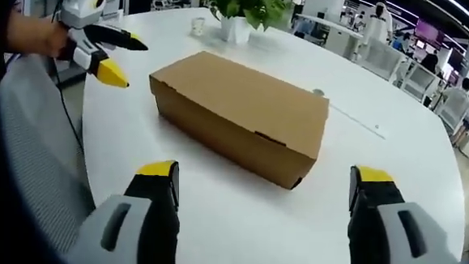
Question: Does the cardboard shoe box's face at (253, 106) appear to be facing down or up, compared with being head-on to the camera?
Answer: Up.

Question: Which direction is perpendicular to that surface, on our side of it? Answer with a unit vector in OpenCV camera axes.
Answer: x=0.08, y=-0.67, z=-0.74

